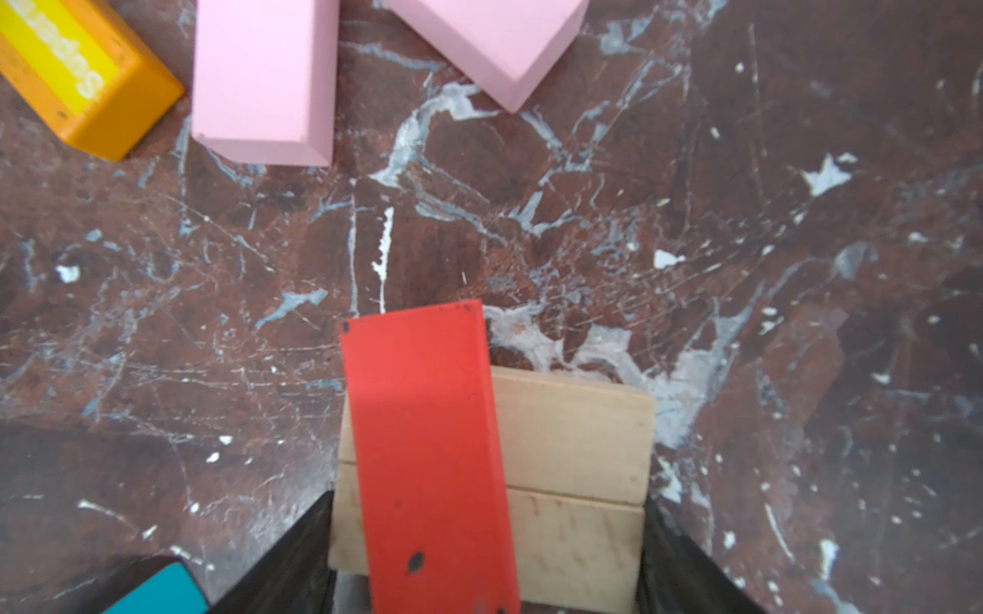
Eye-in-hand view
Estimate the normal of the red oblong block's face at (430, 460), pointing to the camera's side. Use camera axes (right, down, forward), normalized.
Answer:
x=0.02, y=-0.03, z=-1.00
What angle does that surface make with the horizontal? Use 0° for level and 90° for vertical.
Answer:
1°.
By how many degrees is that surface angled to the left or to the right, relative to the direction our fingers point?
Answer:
Left by 1°.
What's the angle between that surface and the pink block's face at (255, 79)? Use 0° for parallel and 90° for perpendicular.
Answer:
2°.
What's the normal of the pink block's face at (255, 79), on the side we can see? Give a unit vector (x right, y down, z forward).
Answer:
x=0.01, y=0.00, z=-1.00
